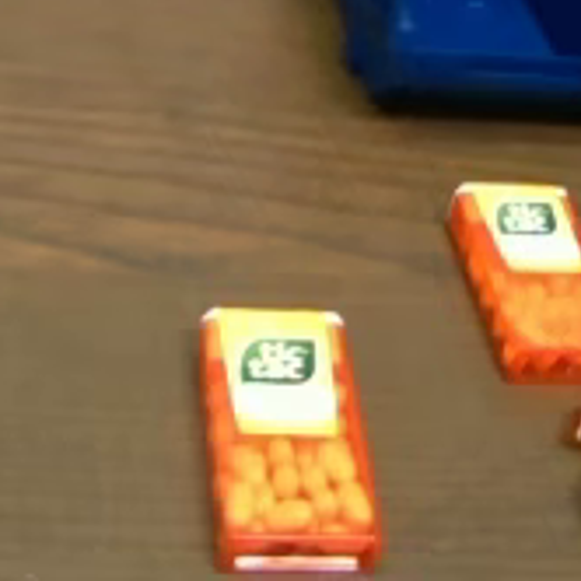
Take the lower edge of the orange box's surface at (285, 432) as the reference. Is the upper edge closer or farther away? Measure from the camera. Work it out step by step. Normal (right, down, forward): [0.17, -0.67, -0.73]
Result: Farther away
